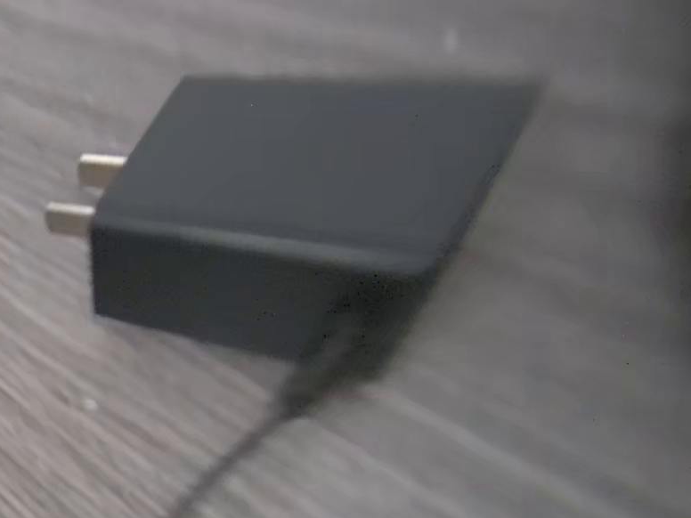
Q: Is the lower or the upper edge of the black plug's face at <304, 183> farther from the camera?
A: upper
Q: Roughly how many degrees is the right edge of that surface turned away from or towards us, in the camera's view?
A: away by 1 deg
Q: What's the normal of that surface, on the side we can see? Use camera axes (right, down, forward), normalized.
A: [0.08, -0.56, -0.83]
